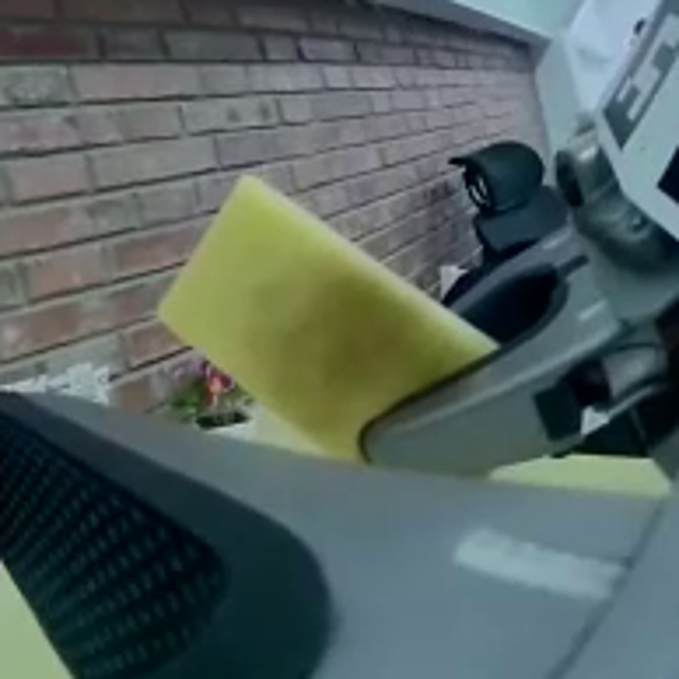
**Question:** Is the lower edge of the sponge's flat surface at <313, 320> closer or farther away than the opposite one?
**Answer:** farther away

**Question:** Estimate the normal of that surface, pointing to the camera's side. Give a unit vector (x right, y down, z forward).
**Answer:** [0.04, 0.20, -0.98]

